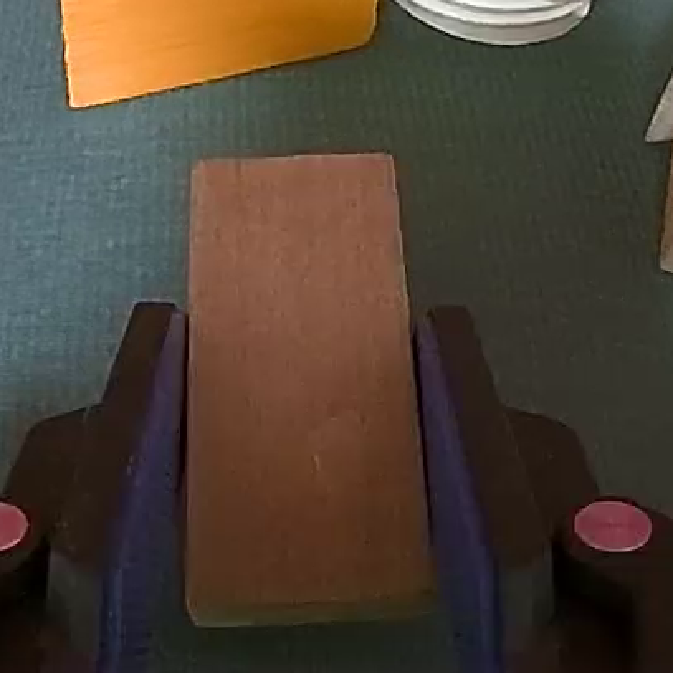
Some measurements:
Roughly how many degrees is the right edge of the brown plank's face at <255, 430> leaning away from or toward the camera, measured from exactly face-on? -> 0 degrees
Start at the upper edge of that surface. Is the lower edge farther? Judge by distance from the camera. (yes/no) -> no
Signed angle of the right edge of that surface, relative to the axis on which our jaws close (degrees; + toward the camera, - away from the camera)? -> -1
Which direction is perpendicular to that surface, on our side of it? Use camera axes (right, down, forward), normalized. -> [0.07, -0.38, -0.92]
